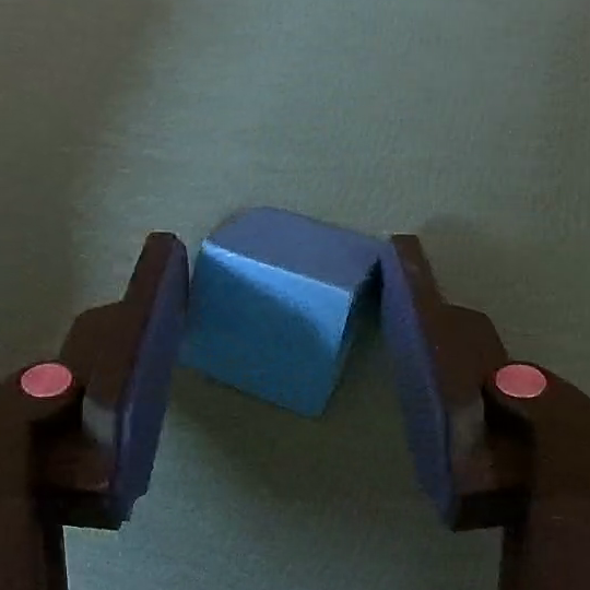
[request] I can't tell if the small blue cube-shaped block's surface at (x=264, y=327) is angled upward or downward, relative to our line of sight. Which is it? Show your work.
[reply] Normal (right, down, forward): [-0.35, 0.34, -0.87]
Result: Downward
